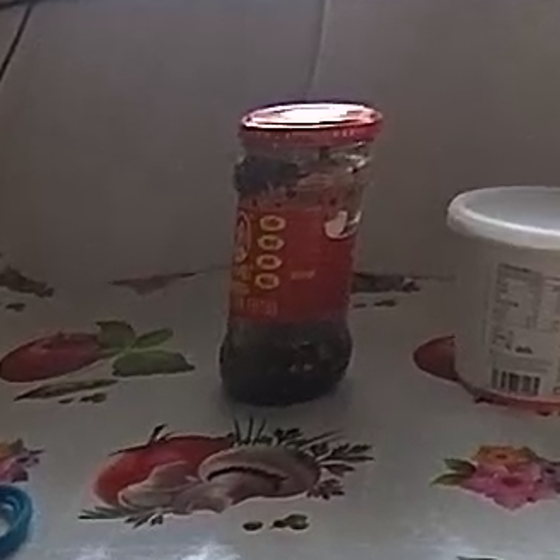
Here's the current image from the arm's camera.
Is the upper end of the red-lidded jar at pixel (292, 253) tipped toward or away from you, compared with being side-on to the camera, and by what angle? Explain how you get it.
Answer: Ends: upper (309, 103); lower (285, 405)
Axis, lower to upper (right, down, forward): [-0.01, -0.95, -0.30]
Result: Toward me by 16°
